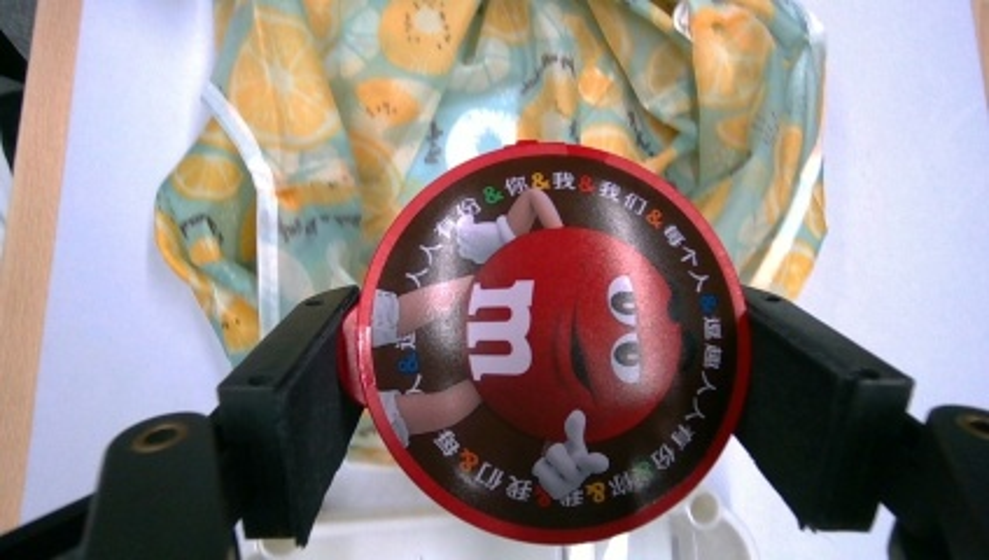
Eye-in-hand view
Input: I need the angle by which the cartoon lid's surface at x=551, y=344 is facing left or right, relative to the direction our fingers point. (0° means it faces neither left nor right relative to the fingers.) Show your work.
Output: Normal (right, down, forward): x=0.05, y=-0.04, z=-1.00
Fingers: x=-0.01, y=-0.31, z=0.95
Result: 3 deg right
